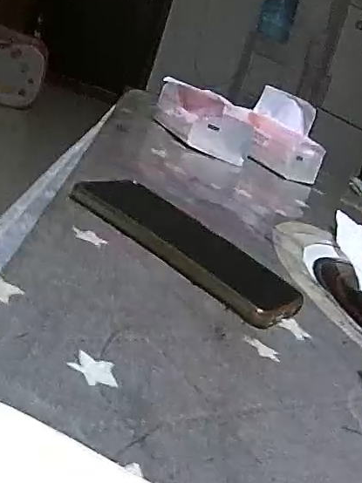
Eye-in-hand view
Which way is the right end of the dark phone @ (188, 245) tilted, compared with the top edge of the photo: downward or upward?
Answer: downward
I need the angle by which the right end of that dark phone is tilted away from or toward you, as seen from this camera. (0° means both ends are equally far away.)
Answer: 23° toward me
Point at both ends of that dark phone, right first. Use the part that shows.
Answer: (292, 320) and (79, 175)
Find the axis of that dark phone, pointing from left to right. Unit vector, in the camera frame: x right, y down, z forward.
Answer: [0.77, 0.50, -0.39]
